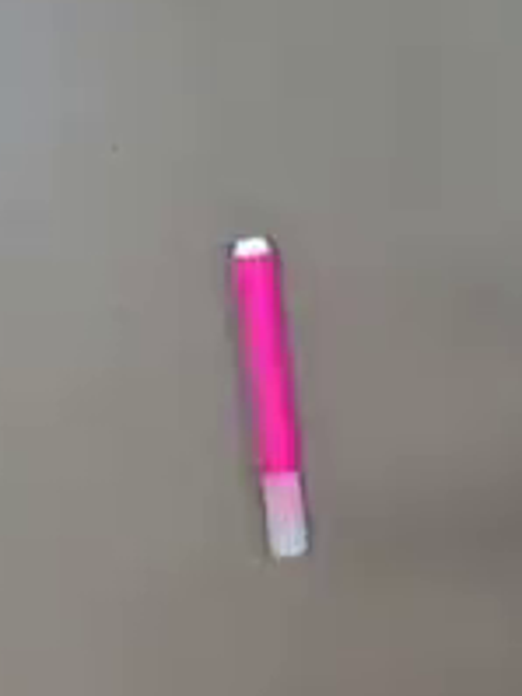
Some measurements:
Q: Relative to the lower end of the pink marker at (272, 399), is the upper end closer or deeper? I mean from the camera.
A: Closer
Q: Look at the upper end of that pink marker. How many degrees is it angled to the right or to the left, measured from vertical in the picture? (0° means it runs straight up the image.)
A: 7° left
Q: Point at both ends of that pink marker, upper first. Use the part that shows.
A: (253, 238) and (290, 558)
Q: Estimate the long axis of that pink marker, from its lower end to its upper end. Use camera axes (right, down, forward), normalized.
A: (-0.12, -0.98, -0.15)
